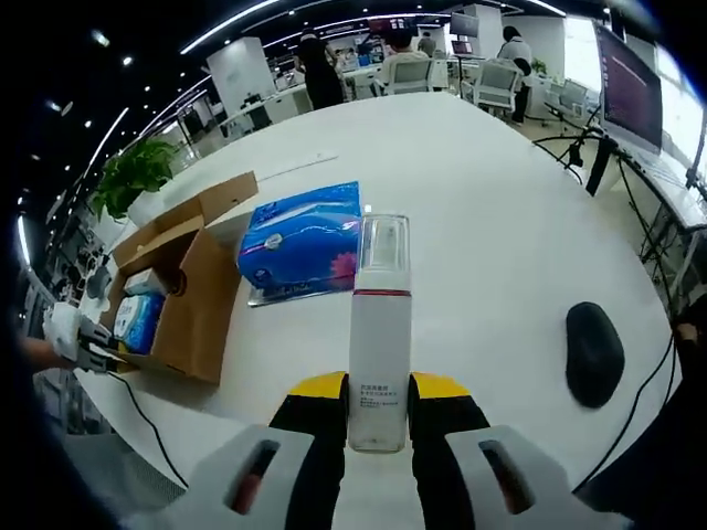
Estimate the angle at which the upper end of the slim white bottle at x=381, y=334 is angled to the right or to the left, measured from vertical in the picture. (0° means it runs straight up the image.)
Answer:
3 deg right
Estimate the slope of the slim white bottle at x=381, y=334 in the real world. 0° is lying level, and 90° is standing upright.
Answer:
20 deg
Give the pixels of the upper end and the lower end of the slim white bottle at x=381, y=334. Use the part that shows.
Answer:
x=385, y=215 and x=374, y=452
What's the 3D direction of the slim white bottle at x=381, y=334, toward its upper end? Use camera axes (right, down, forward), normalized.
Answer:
x=0.07, y=-0.95, z=0.29
